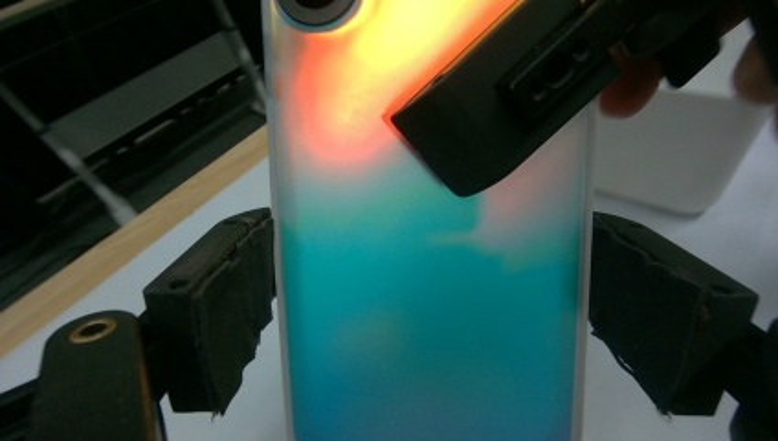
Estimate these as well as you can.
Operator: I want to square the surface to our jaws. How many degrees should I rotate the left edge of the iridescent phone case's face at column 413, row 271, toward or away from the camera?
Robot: Turn it away from the camera by 1°.
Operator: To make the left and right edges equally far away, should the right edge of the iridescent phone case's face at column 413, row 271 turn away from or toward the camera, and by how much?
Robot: Turn it toward the camera by 4°.
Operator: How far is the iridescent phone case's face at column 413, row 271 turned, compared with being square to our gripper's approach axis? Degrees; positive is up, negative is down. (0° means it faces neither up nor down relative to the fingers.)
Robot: 13
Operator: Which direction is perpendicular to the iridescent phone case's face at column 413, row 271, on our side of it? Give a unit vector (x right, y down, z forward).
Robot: (0.01, 0.07, -1.00)
